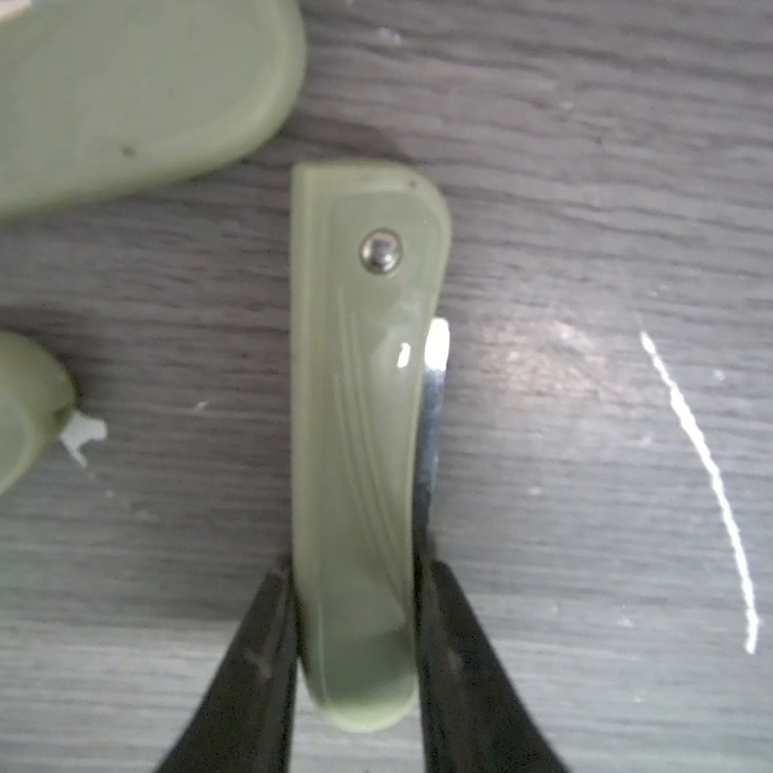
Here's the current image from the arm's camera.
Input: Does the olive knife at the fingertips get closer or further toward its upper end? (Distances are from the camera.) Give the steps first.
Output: Ends: upper column 383, row 161; lower column 348, row 731
Axis, lower to upper (right, down, forward): x=0.07, y=-0.92, z=-0.39
Result: closer
